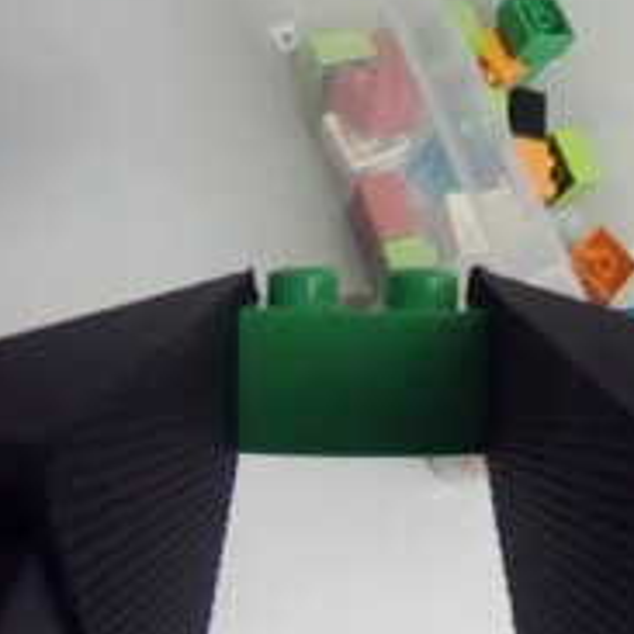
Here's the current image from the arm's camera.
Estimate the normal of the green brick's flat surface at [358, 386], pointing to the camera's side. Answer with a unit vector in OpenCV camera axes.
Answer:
x=-0.07, y=0.24, z=-0.97
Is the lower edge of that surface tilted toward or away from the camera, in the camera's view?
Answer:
Away
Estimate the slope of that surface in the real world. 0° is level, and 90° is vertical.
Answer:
37 degrees
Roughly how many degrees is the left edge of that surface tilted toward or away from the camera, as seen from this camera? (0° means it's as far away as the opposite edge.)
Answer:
1 degree away
